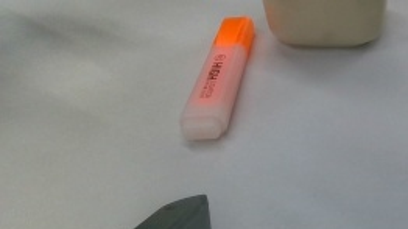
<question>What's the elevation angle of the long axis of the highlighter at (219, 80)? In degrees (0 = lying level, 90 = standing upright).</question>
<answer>0°</answer>
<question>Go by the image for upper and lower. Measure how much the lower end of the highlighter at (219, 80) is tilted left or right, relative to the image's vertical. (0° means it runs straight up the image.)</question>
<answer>20° left</answer>
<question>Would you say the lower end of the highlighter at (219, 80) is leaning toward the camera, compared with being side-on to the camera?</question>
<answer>yes</answer>
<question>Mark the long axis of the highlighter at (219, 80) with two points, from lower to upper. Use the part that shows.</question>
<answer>(197, 143) and (242, 14)</answer>
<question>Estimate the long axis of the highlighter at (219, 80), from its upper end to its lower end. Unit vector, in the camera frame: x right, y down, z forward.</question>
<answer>(-0.25, 0.66, -0.71)</answer>
